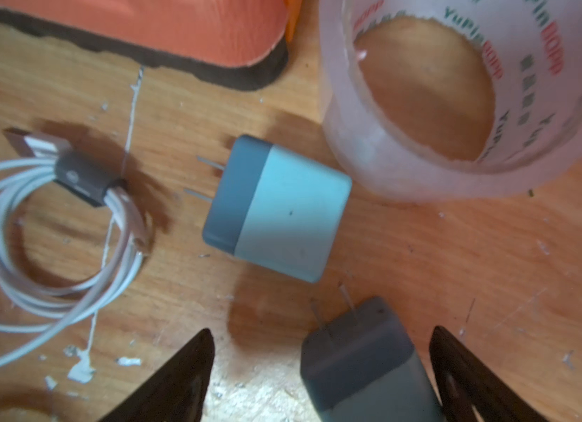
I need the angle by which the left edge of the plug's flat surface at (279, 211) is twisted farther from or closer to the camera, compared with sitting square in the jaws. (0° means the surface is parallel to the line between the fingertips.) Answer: Closer by 3 deg
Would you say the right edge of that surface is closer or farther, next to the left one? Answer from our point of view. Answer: Closer
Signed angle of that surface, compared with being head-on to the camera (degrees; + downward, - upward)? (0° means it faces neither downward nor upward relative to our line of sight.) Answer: -2
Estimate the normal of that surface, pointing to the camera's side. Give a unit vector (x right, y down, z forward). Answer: (-0.09, -0.03, -1.00)
